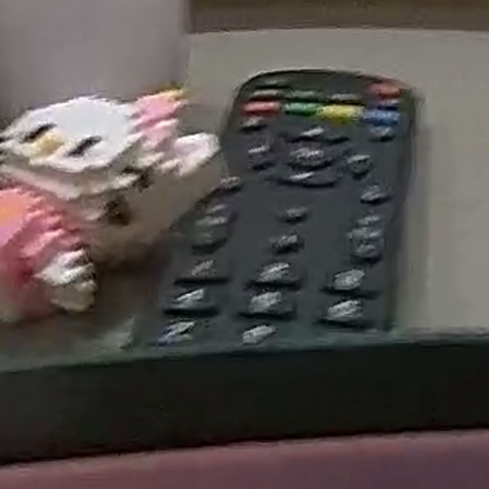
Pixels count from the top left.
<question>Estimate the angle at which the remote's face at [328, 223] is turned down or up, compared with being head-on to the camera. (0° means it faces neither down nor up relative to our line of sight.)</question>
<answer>58° up</answer>
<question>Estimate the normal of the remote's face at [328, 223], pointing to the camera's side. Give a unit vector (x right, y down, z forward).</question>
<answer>x=-0.01, y=-0.83, z=-0.55</answer>
